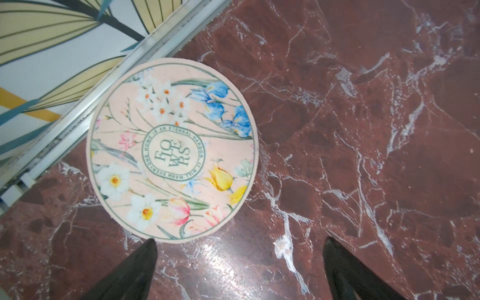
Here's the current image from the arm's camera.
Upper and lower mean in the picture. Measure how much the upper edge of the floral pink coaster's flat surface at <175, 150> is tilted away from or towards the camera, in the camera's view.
Towards by 1°
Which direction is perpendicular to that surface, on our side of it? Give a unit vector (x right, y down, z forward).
[0.04, 0.02, -1.00]
